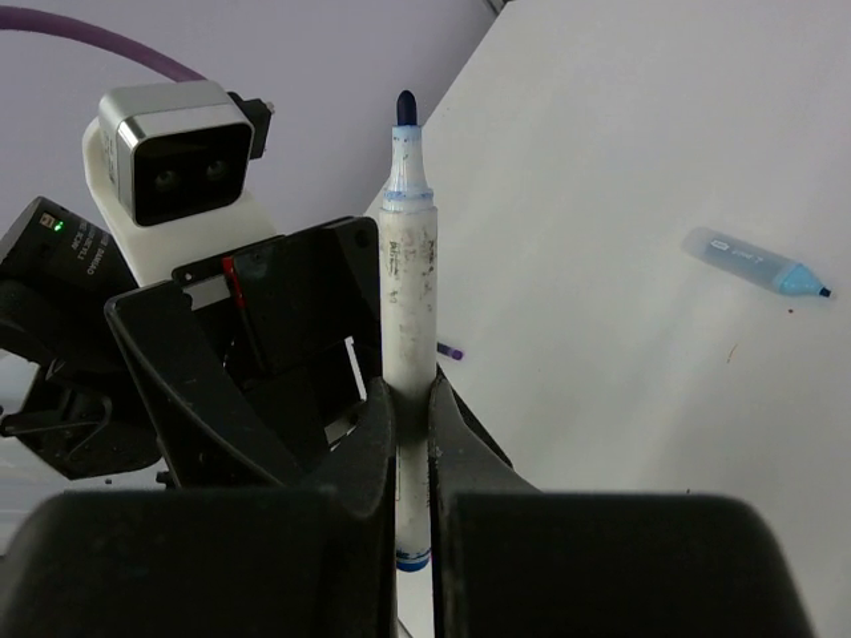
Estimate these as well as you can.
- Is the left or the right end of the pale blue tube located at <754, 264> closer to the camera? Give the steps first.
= Ends: left <686, 237>; right <831, 294>
Axis, right to left (right, down, forward): (-0.42, -0.45, 0.79)
Result: the right end
